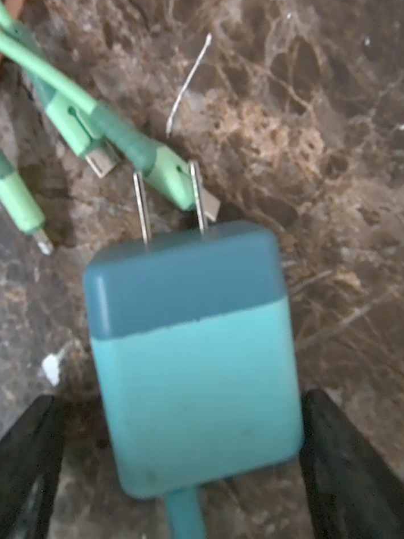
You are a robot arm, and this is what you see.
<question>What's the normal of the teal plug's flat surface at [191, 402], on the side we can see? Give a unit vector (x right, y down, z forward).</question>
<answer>(0.12, 0.26, -0.96)</answer>
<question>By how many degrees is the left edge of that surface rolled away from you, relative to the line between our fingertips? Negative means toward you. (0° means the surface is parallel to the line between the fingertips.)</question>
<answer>-3</answer>
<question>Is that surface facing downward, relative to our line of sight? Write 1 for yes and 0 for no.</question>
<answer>1</answer>
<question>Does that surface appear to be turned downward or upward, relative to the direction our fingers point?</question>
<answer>upward</answer>
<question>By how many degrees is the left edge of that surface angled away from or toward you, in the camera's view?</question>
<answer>6° toward me</answer>
